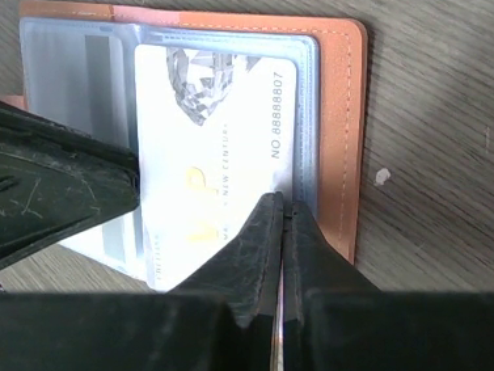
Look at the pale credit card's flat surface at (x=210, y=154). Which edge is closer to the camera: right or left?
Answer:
right
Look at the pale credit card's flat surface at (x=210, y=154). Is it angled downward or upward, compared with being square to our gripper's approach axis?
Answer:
up
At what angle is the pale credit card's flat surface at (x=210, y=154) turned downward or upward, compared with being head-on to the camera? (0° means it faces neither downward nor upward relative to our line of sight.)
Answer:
down by 19 degrees
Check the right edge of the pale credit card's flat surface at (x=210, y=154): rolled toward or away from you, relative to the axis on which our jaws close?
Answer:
toward
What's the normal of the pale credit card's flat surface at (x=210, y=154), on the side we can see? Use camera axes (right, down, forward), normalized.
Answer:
x=-0.52, y=0.32, z=-0.80
